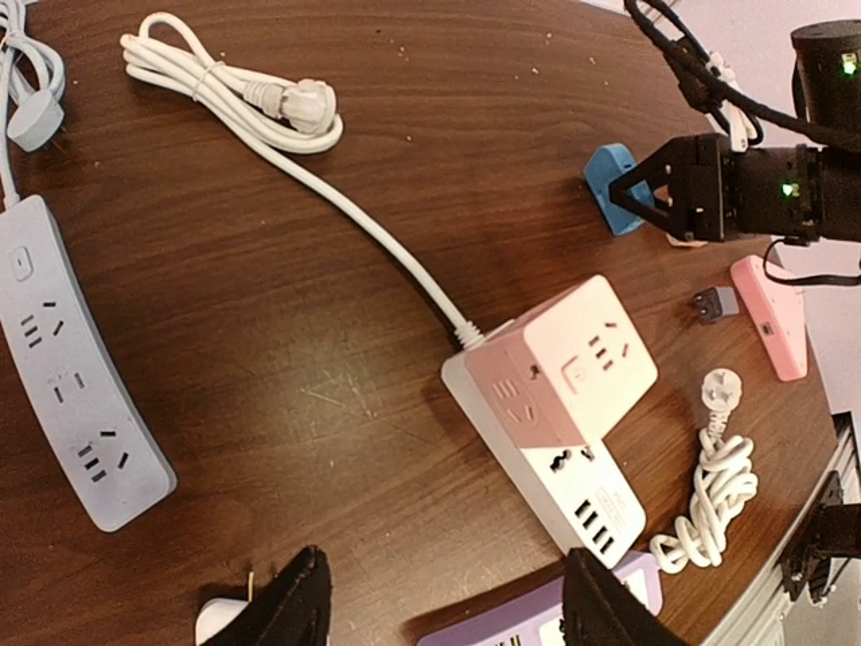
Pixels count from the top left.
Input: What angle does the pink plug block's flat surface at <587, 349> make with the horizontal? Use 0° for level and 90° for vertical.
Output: 2 degrees
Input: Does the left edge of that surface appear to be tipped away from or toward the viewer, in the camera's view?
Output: Toward the viewer
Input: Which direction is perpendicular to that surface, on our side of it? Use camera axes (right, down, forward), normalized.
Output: x=0.36, y=-0.26, z=-0.90
